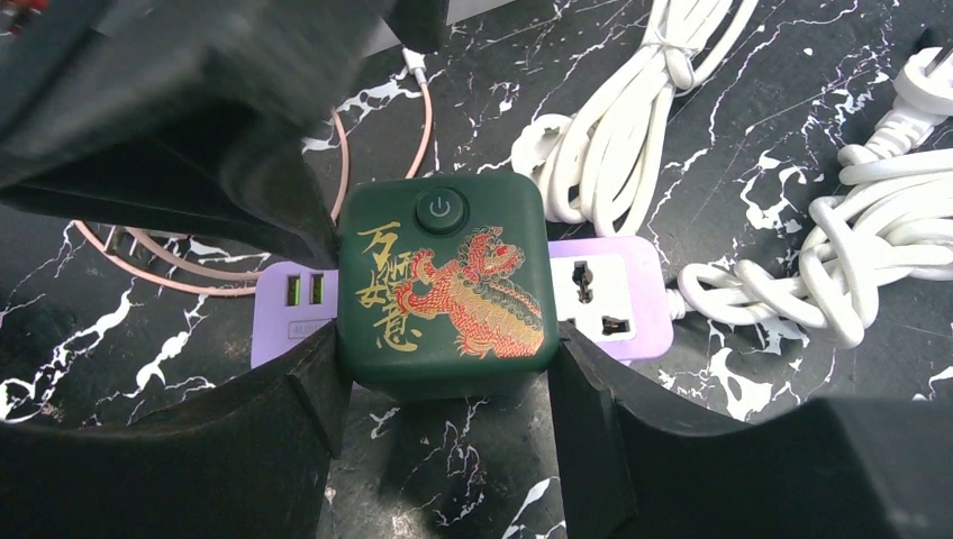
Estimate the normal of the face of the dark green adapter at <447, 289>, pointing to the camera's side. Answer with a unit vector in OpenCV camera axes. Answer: [-0.01, -0.34, -0.94]
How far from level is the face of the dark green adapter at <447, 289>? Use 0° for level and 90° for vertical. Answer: 2°
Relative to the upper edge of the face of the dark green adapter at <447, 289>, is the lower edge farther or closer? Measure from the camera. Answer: closer
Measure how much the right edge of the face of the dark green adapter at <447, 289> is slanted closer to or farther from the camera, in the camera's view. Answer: closer by 4°
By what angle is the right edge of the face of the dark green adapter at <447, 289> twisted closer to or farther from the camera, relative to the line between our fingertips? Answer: closer by 1°
